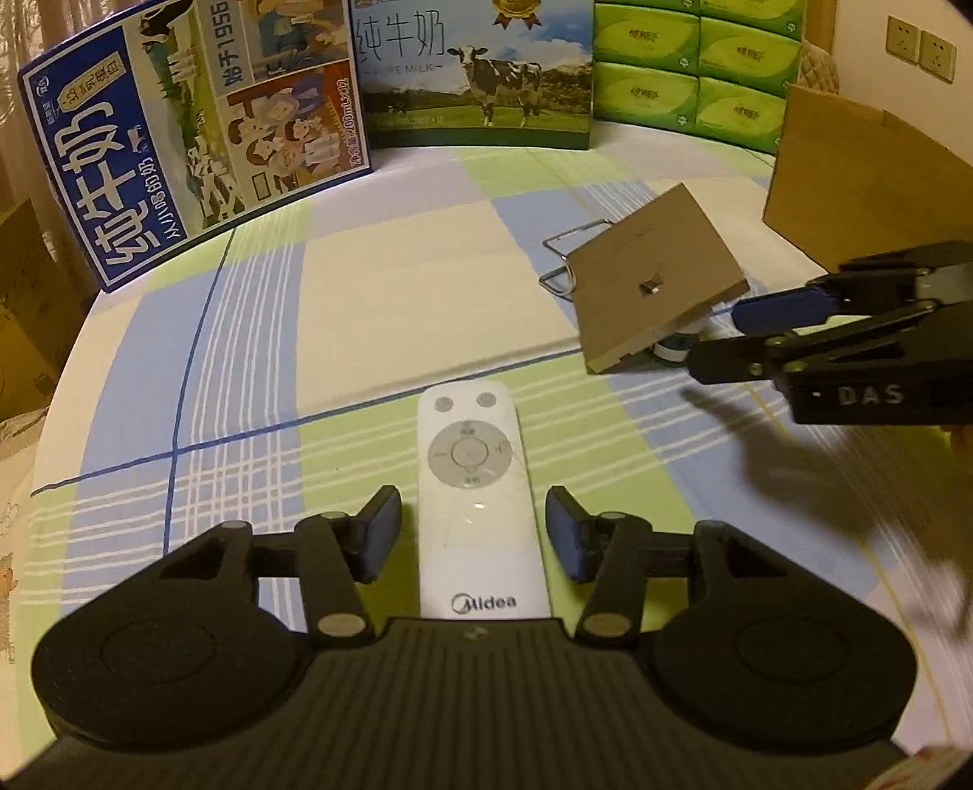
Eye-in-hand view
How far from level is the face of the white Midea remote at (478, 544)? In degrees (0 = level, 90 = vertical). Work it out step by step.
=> Normal (right, down, forward): x=-0.01, y=-0.65, z=-0.76
Up: x=-0.03, y=-0.64, z=-0.77
Result: 1°
